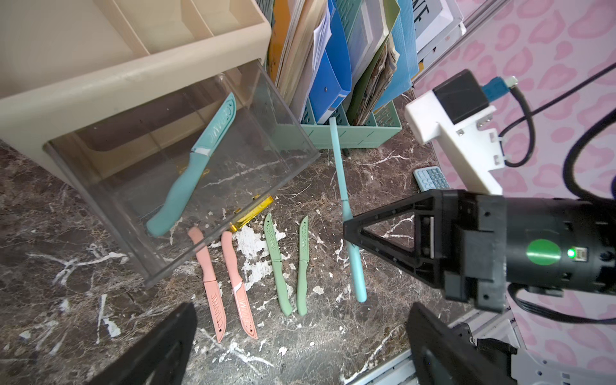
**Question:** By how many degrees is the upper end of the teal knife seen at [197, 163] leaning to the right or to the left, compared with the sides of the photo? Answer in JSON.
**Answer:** {"direction": "right", "degrees": 29}

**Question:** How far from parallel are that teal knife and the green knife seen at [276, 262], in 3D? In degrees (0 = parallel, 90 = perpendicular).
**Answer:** 32 degrees

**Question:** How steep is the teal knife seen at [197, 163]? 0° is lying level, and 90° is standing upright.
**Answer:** 2 degrees

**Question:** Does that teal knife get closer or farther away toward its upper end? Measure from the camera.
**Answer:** farther away

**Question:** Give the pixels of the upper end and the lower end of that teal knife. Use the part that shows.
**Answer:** [235, 95] and [156, 236]

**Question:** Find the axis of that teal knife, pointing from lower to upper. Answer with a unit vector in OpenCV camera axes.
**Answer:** x=0.25, y=-0.86, z=0.45

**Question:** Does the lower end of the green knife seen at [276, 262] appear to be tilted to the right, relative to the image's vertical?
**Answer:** yes

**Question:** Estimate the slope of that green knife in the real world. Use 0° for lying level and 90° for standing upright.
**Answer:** 3 degrees

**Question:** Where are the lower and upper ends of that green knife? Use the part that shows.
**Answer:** [286, 316] and [266, 214]

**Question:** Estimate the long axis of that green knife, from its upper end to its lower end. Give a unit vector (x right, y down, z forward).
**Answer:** x=0.25, y=0.93, z=-0.25

